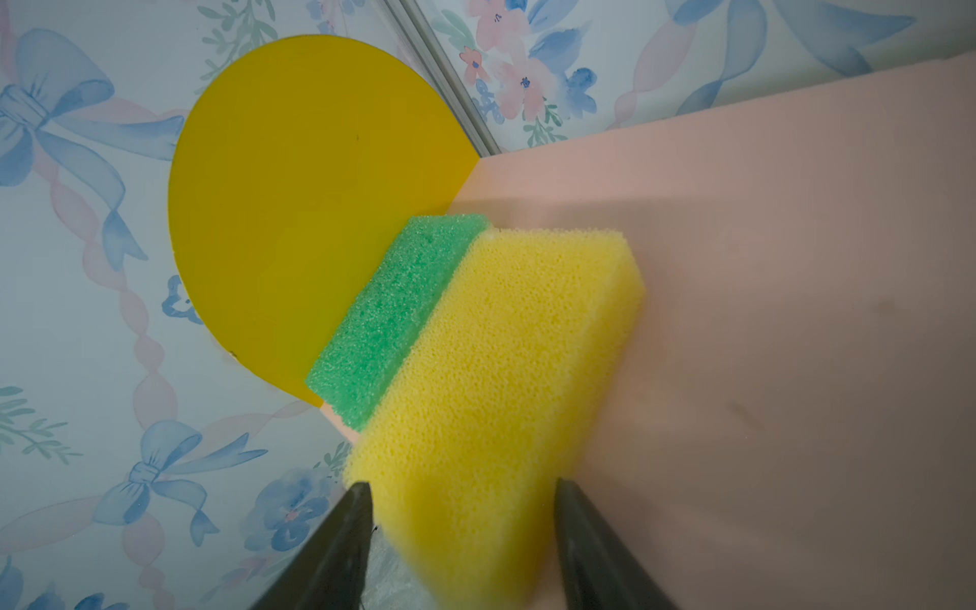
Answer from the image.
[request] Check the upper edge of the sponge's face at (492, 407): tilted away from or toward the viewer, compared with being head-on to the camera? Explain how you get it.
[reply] Normal (right, down, forward): x=-0.46, y=-0.51, z=-0.72
Result: Away.
